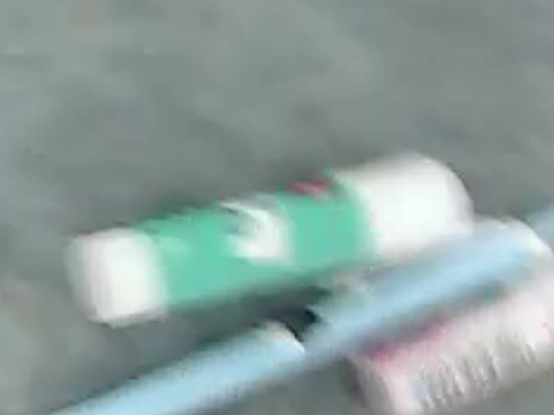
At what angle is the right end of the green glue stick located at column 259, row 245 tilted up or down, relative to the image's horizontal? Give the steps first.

Ends: right column 467, row 193; left column 76, row 291
Result: up by 14 degrees

